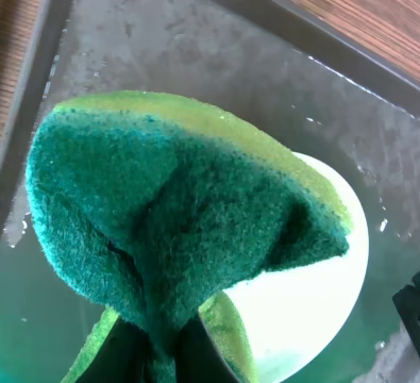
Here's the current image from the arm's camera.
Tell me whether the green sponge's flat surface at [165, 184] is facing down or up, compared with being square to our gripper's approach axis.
Up
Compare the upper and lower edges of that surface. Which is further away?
Lower
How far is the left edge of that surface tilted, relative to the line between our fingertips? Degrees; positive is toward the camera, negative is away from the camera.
-3
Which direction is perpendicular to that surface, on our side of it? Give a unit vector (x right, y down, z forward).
[0.08, 0.23, -0.97]
